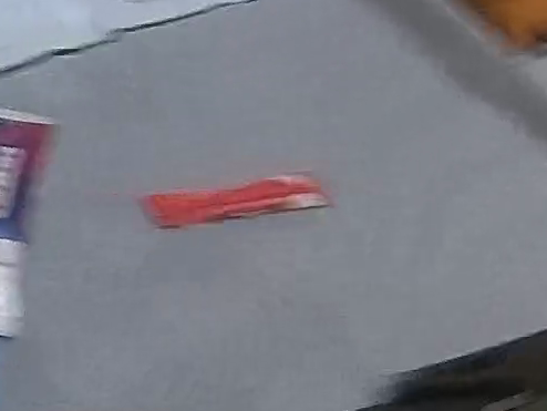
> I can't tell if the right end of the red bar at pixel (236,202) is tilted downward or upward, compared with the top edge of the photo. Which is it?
upward
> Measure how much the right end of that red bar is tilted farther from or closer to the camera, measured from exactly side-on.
farther from the camera by 35 degrees
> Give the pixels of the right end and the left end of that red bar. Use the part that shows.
(328,188) and (143,215)
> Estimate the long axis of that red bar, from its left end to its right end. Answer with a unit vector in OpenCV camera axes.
(0.79, -0.11, 0.60)
